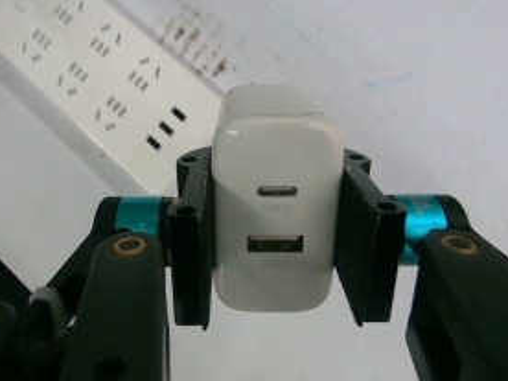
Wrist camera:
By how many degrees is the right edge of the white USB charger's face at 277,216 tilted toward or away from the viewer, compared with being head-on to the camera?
7 degrees away from the viewer
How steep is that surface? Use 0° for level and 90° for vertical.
22 degrees
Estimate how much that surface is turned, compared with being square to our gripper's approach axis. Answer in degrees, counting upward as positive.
1
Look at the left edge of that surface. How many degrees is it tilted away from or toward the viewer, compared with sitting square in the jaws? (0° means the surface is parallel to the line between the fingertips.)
1 degree away from the viewer
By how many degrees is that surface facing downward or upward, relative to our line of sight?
25 degrees downward
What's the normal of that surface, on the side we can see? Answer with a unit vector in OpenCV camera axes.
(0.05, 0.36, -0.93)
